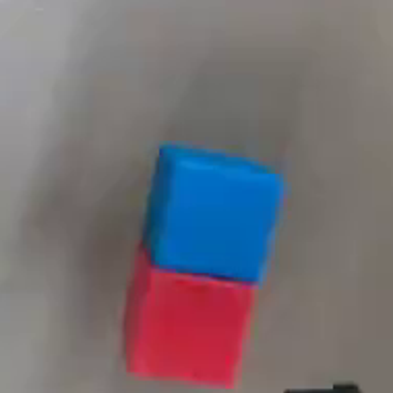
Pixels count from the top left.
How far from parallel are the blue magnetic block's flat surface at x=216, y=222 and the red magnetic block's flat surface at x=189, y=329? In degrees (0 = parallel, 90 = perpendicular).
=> 5 degrees.
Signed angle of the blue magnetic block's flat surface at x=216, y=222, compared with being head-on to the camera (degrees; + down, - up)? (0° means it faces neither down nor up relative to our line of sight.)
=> 8
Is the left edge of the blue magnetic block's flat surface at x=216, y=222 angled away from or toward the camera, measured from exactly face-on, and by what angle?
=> 14 degrees toward.
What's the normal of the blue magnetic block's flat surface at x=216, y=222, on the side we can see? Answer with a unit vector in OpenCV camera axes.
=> (0.21, 0.10, -0.97)
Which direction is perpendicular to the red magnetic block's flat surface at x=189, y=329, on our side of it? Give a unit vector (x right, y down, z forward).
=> (0.16, 0.18, -0.97)
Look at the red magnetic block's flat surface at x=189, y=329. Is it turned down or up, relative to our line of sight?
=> Down.
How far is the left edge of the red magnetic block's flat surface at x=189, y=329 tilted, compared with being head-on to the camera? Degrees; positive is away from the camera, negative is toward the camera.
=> -9
